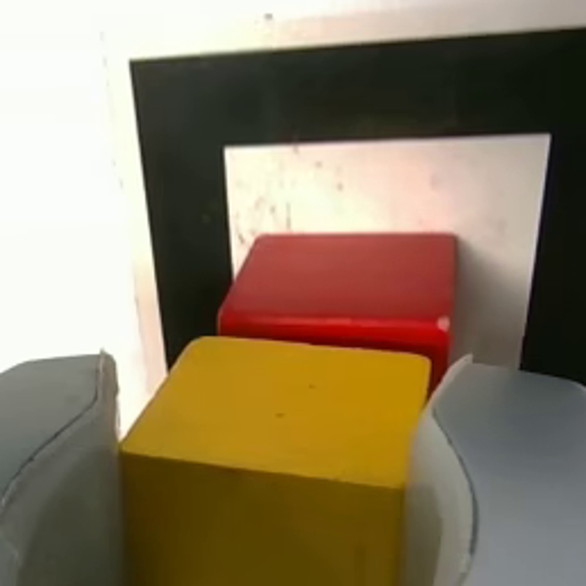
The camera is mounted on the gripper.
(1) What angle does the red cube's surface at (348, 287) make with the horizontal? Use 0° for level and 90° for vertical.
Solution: 89 deg
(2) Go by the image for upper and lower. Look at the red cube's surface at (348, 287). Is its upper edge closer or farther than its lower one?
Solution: farther
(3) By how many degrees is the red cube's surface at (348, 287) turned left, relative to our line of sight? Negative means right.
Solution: 1
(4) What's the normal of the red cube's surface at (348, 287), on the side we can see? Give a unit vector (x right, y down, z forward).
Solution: x=-0.03, y=-0.91, z=-0.41
